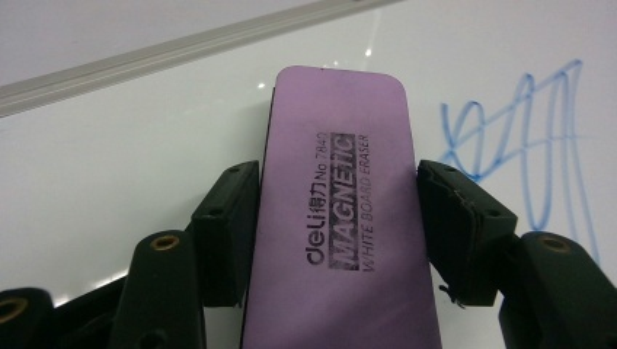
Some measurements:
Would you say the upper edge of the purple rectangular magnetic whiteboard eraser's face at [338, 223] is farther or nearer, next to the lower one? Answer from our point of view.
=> Farther
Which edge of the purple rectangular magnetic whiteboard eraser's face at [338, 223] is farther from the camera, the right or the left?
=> Right
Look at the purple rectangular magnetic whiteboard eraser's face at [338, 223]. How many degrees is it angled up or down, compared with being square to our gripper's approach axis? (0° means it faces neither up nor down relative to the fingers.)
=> Up by 45°
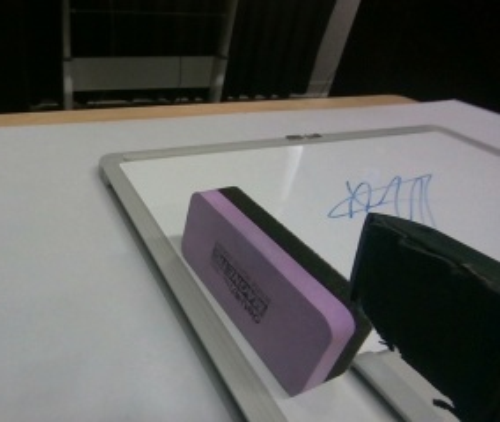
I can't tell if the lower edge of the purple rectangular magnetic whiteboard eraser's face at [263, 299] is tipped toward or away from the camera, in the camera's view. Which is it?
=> Away
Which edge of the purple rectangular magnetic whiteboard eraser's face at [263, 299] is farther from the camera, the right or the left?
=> Left
